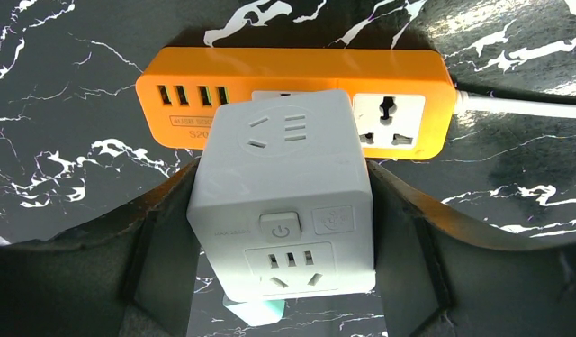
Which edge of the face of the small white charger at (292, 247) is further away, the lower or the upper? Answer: lower
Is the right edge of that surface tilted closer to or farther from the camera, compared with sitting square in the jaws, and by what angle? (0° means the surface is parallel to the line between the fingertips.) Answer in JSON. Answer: {"direction": "closer", "degrees": 1}
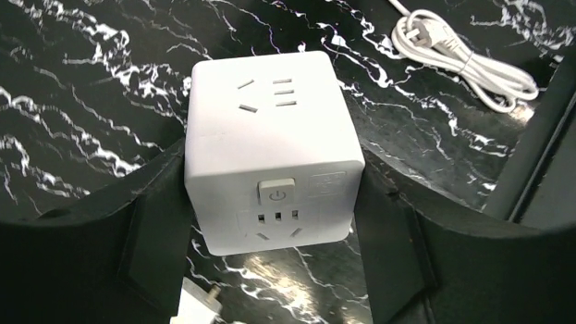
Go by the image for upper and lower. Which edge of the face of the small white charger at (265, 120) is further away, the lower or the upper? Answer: upper
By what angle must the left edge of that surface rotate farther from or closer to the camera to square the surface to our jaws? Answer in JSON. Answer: {"turn": "closer", "degrees": 2}
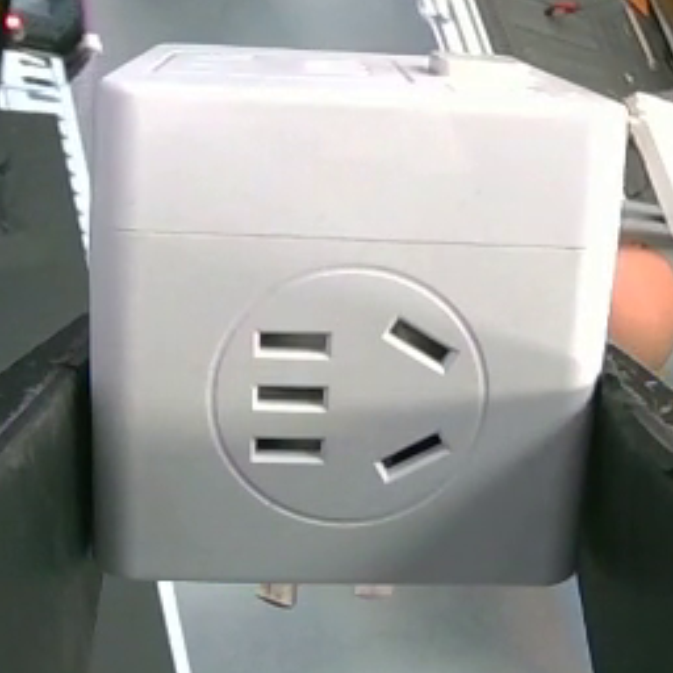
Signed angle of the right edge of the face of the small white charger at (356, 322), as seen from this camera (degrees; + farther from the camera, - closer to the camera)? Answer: 3
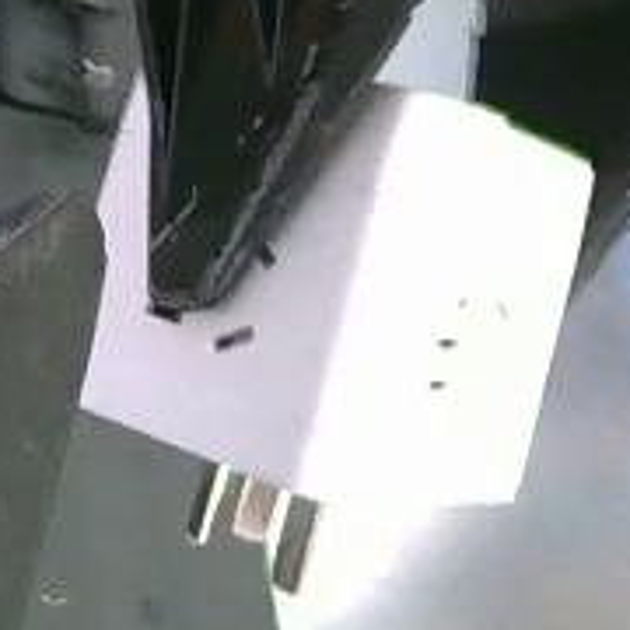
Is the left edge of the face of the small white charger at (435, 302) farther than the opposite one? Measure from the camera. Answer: no
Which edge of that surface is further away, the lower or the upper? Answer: lower
